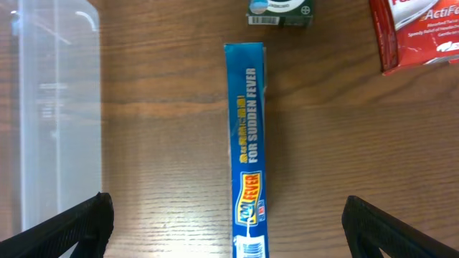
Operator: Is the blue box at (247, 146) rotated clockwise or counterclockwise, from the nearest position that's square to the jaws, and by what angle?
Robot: CCW by 3°.
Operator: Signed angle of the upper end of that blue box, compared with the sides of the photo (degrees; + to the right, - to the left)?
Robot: -2
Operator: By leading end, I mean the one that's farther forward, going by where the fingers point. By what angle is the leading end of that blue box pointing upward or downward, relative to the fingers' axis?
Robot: Up by 66°.
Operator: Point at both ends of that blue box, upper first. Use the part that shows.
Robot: (242, 43) and (251, 257)
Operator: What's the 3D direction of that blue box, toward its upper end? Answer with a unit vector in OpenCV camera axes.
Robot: (-0.04, -1.00, -0.01)
